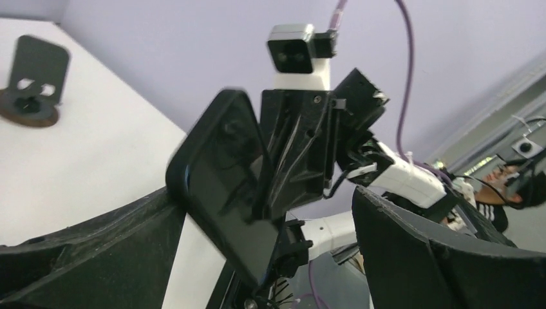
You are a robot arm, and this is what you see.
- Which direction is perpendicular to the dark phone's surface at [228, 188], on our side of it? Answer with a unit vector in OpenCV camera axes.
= x=0.93, y=0.07, z=-0.37
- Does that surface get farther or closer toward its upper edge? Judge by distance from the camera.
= Closer
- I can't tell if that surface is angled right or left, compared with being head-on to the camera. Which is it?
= Right
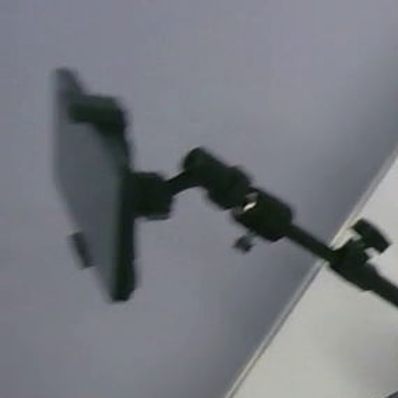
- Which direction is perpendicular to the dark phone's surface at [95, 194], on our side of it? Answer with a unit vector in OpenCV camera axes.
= x=-0.94, y=-0.04, z=-0.35
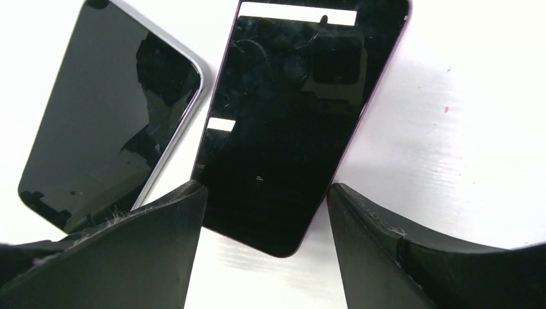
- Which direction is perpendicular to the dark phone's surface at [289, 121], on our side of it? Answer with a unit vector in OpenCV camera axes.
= x=-0.14, y=0.28, z=-0.95
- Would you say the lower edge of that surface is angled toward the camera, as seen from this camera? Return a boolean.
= False
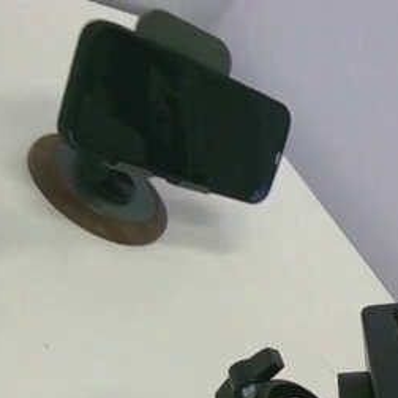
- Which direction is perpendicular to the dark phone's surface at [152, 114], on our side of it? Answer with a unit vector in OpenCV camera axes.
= x=0.50, y=0.26, z=-0.82
